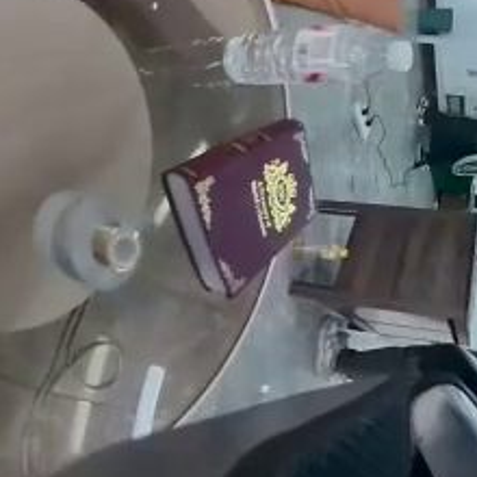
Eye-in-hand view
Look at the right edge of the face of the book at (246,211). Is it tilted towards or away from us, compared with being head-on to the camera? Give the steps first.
Normal (right, down, forward): x=0.74, y=0.12, z=-0.66
Result: away
